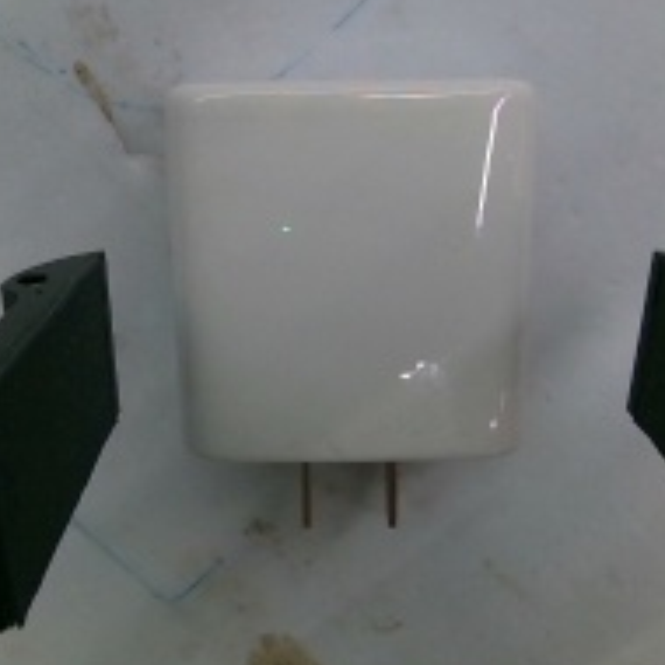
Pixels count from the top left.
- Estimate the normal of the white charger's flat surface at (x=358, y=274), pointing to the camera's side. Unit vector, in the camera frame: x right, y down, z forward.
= x=0.00, y=0.23, z=-0.97
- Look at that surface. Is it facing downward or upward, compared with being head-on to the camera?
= Down.
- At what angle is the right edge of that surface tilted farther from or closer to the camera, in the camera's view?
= Farther by 2 degrees.
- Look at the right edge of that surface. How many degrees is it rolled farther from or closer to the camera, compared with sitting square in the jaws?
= Closer by 2 degrees.
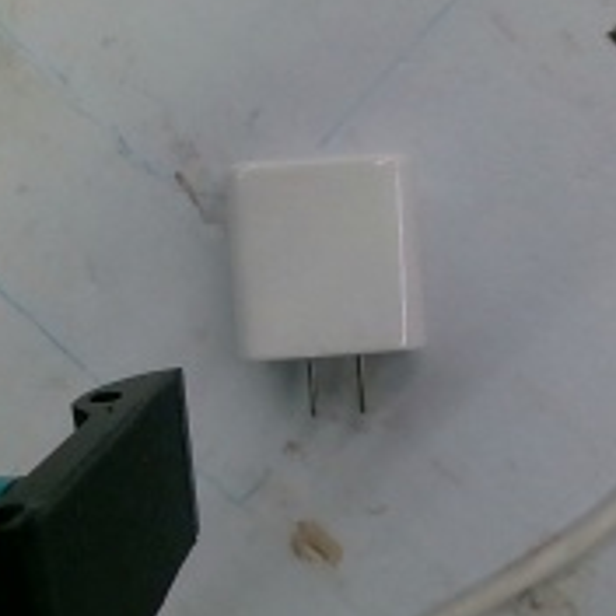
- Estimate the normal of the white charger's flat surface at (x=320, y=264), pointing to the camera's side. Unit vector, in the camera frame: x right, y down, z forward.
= x=-0.12, y=-0.09, z=-0.99
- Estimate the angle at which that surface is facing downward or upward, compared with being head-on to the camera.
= Up by 8 degrees.
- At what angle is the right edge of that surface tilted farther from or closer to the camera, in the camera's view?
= Closer by 6 degrees.
